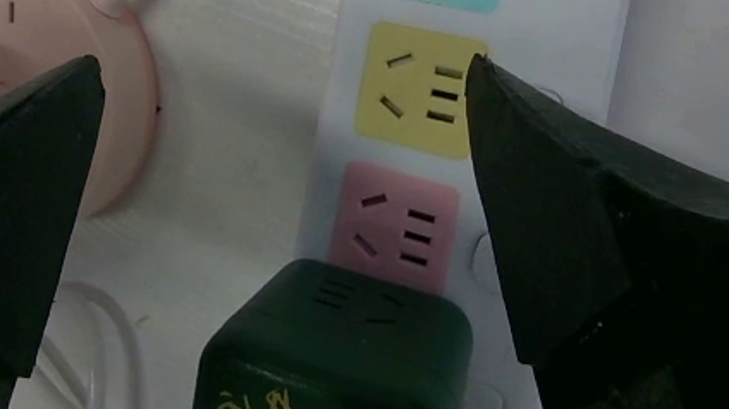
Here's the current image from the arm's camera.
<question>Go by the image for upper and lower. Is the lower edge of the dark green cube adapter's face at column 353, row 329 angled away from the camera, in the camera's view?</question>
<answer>no</answer>
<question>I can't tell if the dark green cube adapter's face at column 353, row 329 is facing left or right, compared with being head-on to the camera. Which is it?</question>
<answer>right</answer>
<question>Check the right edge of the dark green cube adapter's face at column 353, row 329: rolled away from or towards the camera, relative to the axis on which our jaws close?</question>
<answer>away</answer>
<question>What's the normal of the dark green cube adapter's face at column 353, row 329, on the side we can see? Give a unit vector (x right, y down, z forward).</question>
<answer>(0.17, -0.93, -0.31)</answer>
